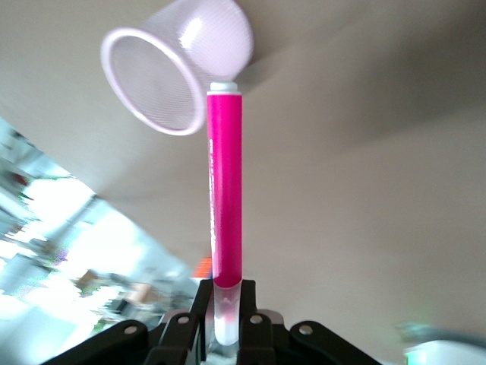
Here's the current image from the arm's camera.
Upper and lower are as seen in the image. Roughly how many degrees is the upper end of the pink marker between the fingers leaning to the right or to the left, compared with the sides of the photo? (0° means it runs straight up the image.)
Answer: Left by 1°
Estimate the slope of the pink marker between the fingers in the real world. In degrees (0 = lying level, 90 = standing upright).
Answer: 31°
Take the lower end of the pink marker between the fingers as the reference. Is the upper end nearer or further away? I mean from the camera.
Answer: Nearer
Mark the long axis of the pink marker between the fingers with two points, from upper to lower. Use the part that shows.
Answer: x=223, y=82 and x=228, y=344
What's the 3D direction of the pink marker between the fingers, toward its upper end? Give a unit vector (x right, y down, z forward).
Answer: [0.00, -0.95, -0.30]
